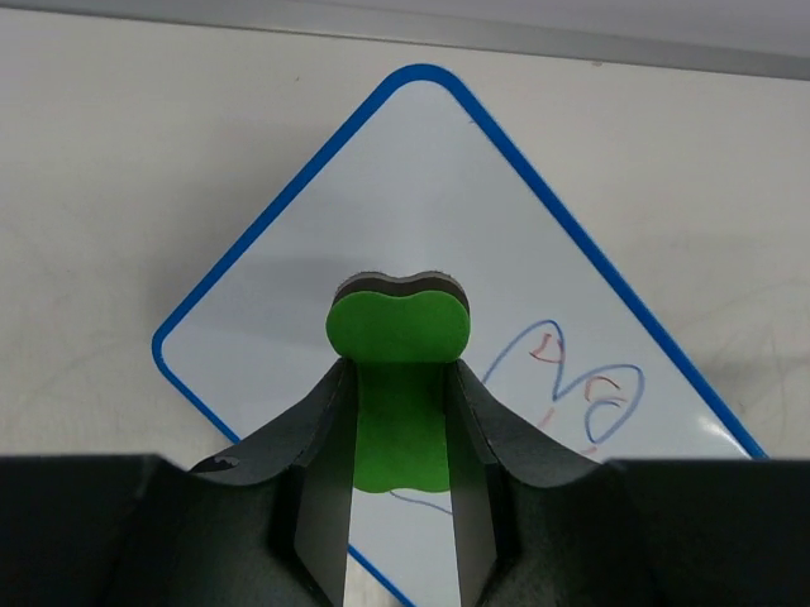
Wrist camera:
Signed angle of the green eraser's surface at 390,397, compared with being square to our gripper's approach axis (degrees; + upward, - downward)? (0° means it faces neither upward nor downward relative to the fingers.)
29
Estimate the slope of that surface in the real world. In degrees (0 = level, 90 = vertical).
31°
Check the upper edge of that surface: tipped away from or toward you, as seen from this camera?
toward
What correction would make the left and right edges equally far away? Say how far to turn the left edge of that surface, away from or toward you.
turn it 2° toward me
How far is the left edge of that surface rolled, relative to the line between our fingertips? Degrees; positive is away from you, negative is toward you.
0
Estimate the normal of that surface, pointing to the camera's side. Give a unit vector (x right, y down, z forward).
(-0.01, 0.36, -0.93)
